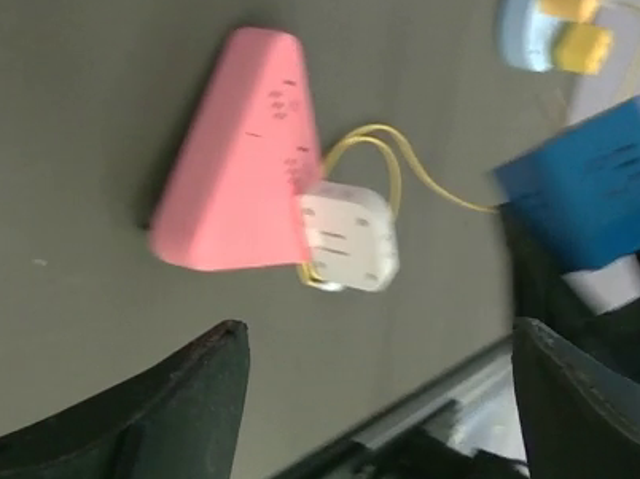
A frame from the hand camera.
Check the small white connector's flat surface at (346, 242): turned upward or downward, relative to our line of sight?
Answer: Down
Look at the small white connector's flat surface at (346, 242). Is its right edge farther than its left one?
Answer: No
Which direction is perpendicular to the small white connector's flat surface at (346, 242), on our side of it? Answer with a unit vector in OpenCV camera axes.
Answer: [-0.53, 0.55, -0.65]
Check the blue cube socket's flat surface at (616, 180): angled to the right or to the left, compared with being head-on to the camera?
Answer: Right
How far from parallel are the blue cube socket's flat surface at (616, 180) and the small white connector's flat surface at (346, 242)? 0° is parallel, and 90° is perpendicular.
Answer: 53 degrees
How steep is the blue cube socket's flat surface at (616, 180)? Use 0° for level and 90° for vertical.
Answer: 47 degrees
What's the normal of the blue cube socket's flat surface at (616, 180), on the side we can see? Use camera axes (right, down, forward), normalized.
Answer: [0.10, 0.01, -1.00]
